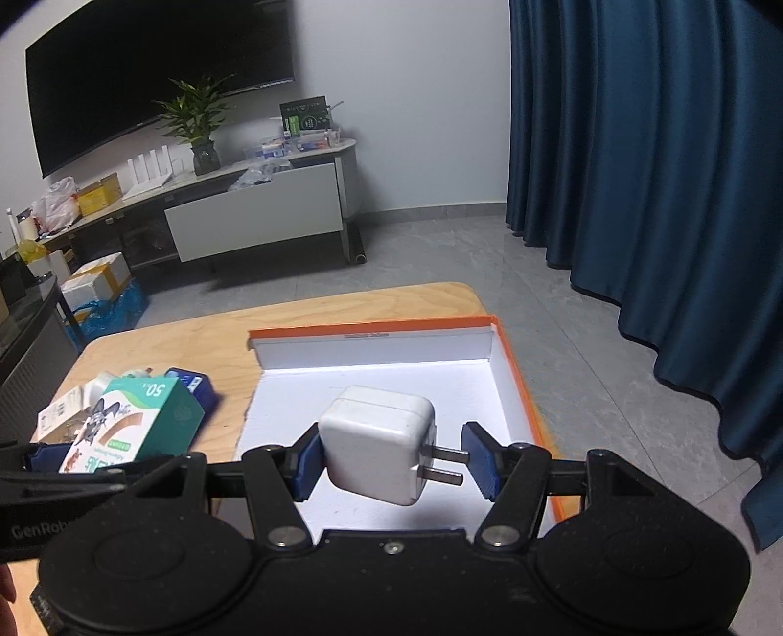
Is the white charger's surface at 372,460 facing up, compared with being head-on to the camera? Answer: No
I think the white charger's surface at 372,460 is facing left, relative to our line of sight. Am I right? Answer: Yes
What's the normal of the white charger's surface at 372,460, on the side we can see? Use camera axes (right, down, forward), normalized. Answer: [-0.31, 0.33, -0.89]
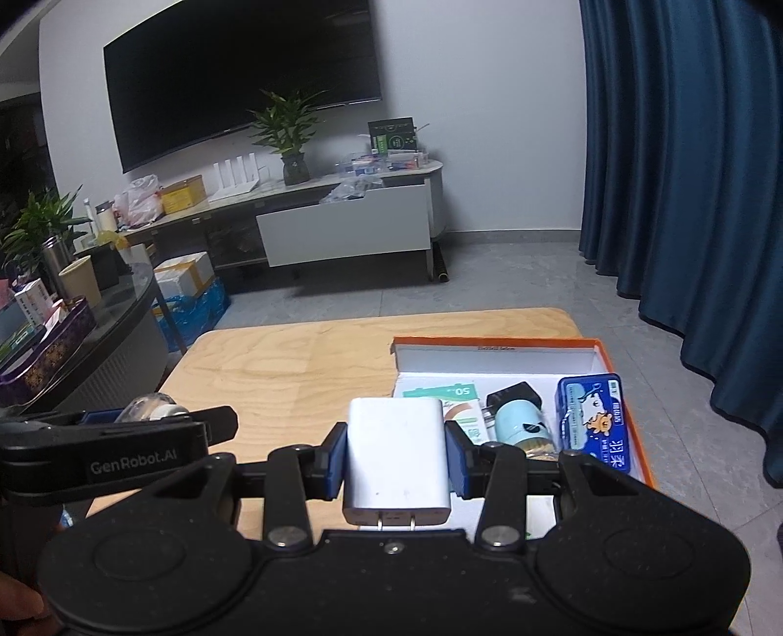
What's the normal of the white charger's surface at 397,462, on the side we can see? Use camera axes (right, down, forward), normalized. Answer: [-0.03, -0.79, -0.61]
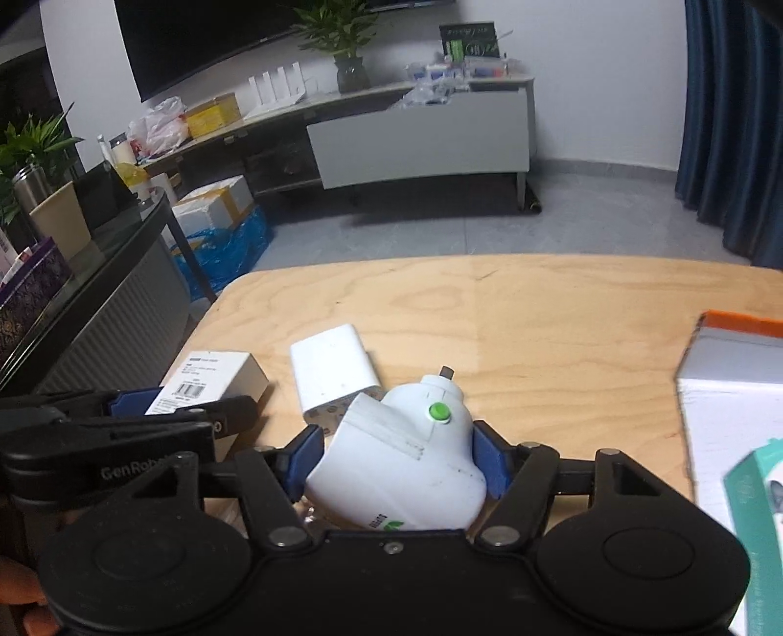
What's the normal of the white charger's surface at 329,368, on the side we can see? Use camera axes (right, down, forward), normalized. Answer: [-0.18, -0.74, -0.65]
